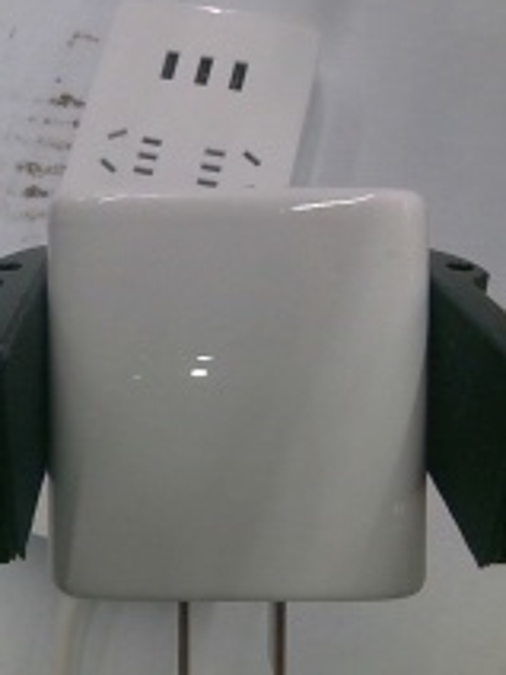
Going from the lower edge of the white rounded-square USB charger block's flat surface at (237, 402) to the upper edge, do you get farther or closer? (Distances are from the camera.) Closer
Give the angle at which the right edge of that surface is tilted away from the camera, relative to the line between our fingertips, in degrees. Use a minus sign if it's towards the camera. -2
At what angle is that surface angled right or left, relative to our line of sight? Right by 4 degrees
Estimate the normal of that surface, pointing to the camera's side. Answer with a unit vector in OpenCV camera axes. [0.09, 0.10, -0.99]
